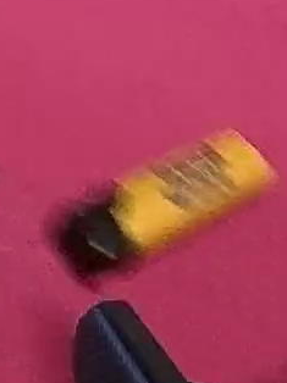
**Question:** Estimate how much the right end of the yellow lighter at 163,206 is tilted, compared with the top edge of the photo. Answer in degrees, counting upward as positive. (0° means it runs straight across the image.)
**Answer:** 29

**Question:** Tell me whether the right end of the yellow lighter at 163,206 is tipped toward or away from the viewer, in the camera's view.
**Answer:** away

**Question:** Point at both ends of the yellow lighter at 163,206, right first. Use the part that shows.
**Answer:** 262,148 and 61,261

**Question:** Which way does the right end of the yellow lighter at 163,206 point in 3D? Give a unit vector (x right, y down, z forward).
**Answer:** (0.73, -0.37, 0.58)

